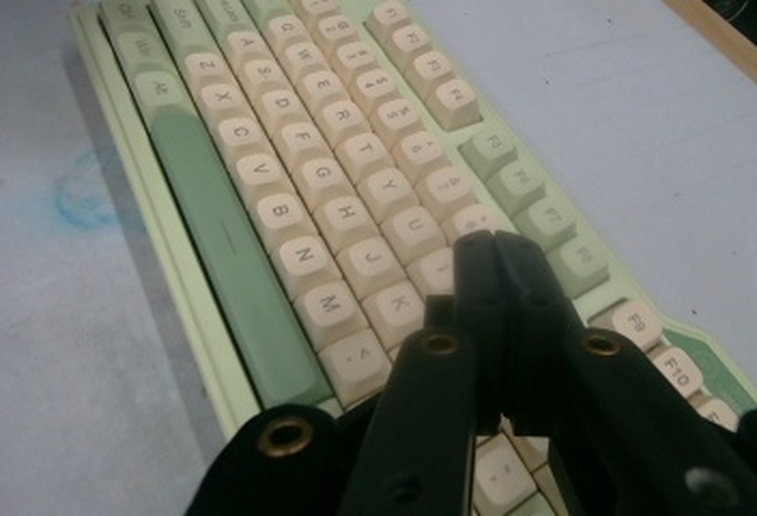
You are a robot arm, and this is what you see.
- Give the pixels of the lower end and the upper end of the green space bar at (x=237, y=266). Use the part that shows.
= (x=303, y=410) and (x=165, y=108)
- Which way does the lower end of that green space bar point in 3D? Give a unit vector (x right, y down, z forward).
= [0.46, 0.78, -0.43]
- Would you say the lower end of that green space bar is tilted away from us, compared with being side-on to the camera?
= no
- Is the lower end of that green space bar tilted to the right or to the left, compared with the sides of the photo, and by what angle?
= to the right by 25 degrees
